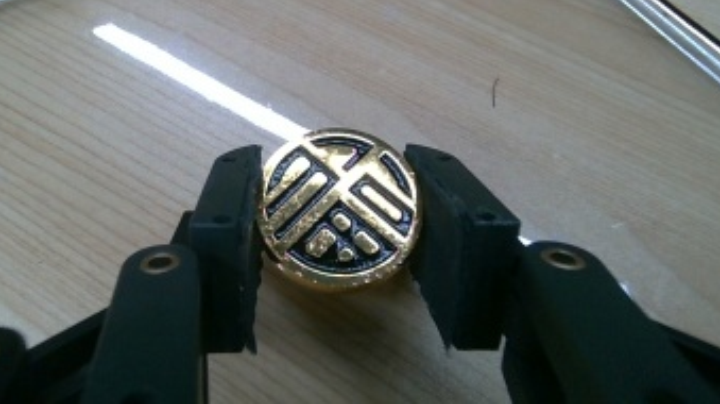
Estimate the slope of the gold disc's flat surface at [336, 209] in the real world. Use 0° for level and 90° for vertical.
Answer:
1°
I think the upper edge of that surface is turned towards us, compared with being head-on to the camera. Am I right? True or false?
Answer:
false
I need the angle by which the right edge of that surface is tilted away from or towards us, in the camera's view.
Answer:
4° away
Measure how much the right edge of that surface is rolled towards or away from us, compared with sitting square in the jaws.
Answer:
2° towards
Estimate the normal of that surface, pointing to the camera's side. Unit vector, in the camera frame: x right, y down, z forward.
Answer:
x=0.10, y=-0.37, z=-0.93
